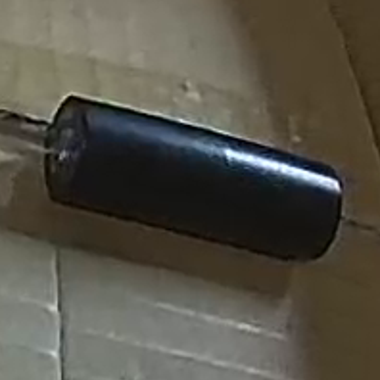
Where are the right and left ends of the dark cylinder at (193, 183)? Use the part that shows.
(339, 226) and (44, 143)
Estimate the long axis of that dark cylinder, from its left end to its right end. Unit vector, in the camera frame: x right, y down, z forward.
x=0.87, y=0.21, z=0.44
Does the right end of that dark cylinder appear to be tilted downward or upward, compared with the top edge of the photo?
down
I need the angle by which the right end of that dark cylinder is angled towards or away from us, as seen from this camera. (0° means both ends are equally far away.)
27 degrees away
